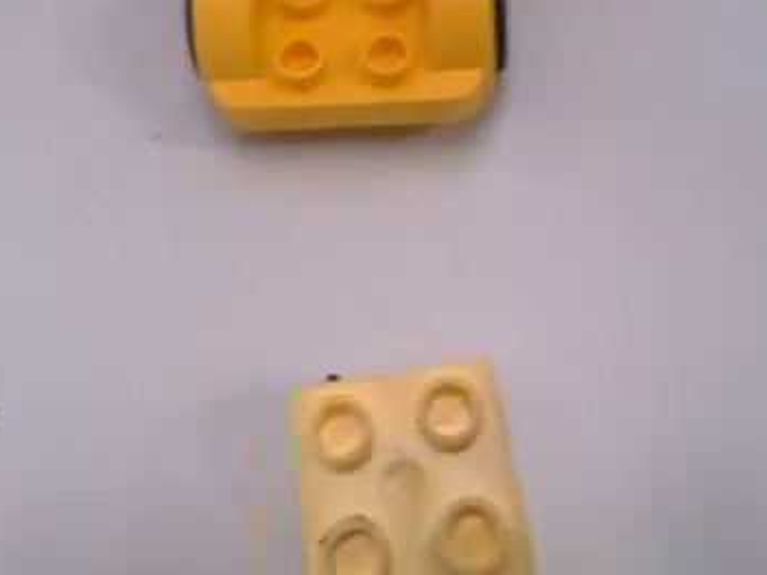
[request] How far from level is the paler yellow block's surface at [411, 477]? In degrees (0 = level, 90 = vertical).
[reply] 1 deg
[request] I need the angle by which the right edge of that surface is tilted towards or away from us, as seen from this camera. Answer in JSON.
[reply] {"direction": "towards", "degrees": 3}
